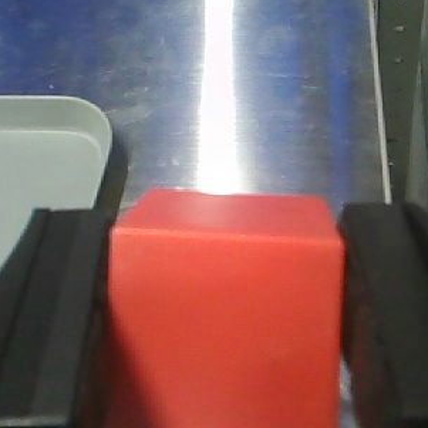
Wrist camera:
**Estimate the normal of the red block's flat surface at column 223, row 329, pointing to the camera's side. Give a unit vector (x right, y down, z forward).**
(-0.02, 0.29, -0.96)

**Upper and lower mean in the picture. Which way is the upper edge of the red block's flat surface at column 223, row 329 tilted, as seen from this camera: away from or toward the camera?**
Toward

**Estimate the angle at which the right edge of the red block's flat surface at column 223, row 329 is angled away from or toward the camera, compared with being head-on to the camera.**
0 deg

